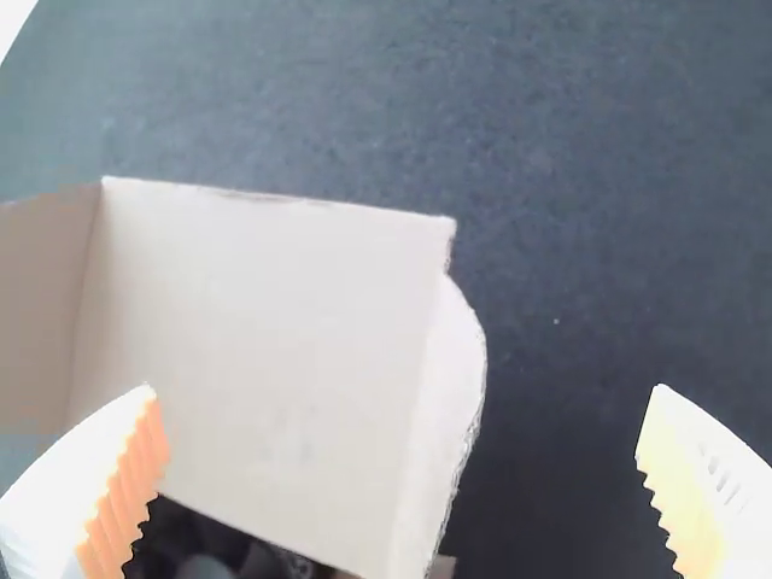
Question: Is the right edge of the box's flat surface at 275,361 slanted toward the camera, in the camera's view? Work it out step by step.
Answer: Normal (right, down, forward): [-0.33, -0.13, -0.94]
Result: yes

